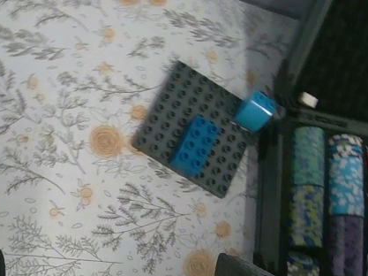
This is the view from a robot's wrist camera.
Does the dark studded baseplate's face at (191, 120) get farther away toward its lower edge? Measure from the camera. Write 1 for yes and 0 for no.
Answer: 0
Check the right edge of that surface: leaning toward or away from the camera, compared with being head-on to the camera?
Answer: Away from the camera
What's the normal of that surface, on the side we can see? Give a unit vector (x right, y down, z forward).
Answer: (0.38, -0.33, -0.87)
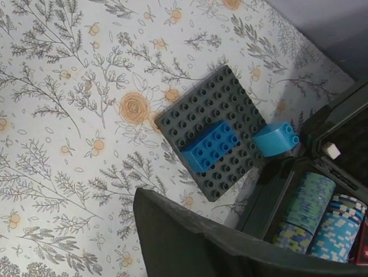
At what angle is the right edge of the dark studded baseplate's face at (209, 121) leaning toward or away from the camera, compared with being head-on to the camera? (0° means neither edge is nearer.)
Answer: 37 degrees away from the camera
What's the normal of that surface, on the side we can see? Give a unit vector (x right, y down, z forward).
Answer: (0.55, -0.08, -0.83)
